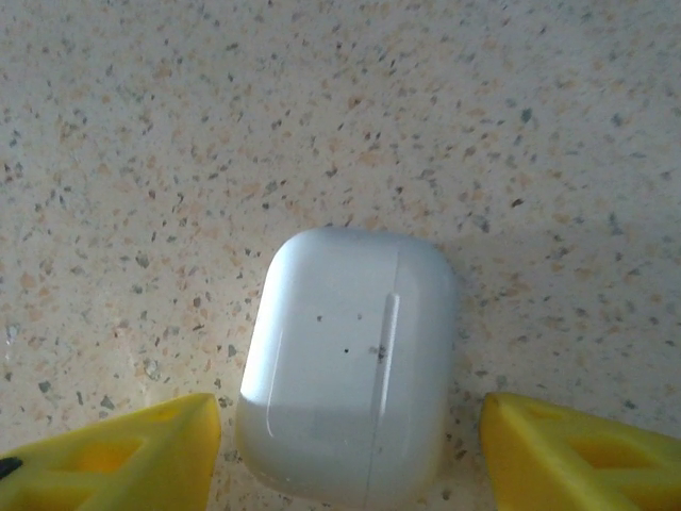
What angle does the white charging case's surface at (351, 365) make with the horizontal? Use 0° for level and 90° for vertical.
1 deg
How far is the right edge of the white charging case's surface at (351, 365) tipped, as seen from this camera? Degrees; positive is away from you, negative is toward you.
-1
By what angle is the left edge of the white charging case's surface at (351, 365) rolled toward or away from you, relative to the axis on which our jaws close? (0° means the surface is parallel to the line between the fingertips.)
away by 1 deg
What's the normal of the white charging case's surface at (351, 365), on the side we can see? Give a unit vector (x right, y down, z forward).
[-0.04, -0.33, -0.94]
